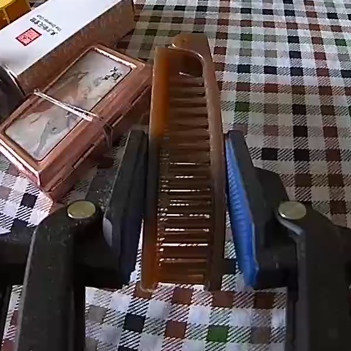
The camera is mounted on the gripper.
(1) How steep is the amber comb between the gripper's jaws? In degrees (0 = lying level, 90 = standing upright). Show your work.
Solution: Ends: upper <184, 33>; lower <186, 292>
Axis, lower to upper (right, down, forward): [0.01, -0.94, 0.33]
Up: [-0.08, -0.47, -0.88]
Result: 9°
